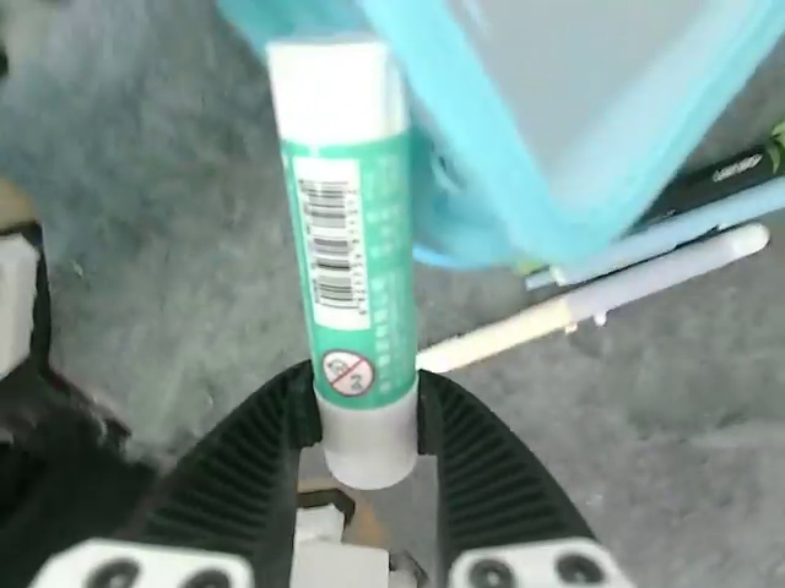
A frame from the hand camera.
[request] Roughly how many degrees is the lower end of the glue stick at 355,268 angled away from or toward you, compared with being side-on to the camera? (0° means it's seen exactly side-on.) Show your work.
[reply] Ends: lower 374,488; upper 334,37
Axis, upper to lower (right, down, forward): [0.05, 0.87, 0.50]
Result: Away by 32 degrees
